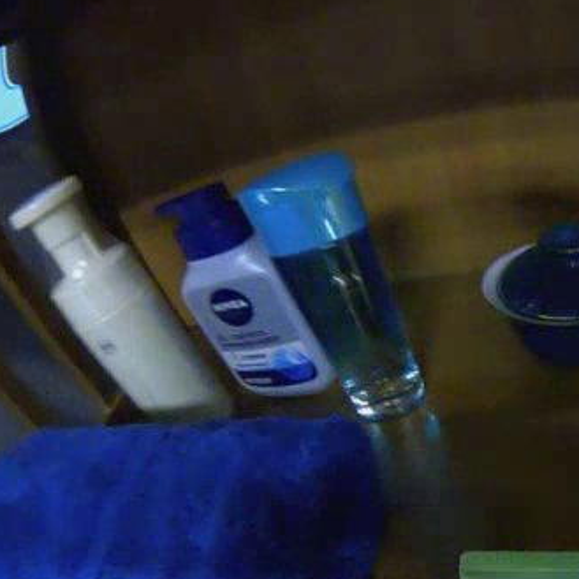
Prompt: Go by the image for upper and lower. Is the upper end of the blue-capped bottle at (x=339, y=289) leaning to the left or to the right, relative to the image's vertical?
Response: left

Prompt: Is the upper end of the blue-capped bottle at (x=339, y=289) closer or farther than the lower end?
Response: closer

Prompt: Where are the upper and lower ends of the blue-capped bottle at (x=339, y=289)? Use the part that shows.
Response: (x=286, y=165) and (x=399, y=415)

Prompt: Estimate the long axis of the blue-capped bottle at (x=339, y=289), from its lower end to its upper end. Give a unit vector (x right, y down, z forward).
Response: x=-0.39, y=-0.80, z=-0.46

